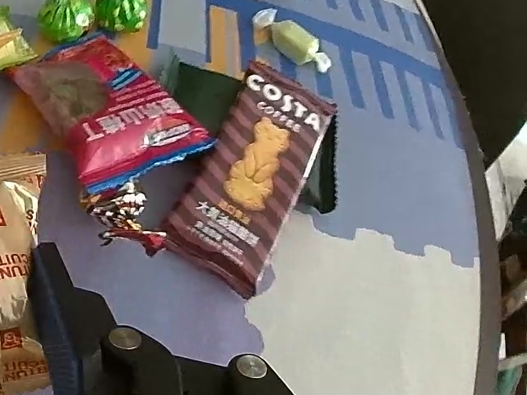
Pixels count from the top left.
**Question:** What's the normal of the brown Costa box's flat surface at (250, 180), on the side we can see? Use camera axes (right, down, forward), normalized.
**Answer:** [0.37, -0.29, -0.88]

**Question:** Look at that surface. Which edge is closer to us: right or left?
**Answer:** The left edge.

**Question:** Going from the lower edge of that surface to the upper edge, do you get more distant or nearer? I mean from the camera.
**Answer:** More distant.

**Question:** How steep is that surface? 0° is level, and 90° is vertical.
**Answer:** 9 degrees.

